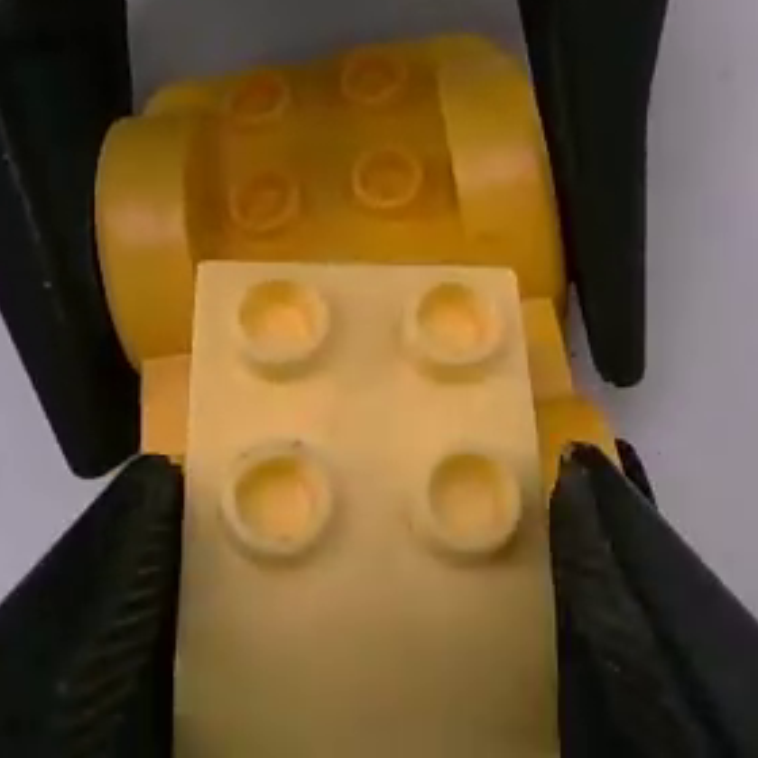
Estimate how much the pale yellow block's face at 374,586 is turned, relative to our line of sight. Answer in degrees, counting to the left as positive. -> -3
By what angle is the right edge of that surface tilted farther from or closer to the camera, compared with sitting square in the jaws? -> 3° farther from the camera
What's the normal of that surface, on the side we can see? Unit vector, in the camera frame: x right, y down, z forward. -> x=0.06, y=-0.30, z=-0.95
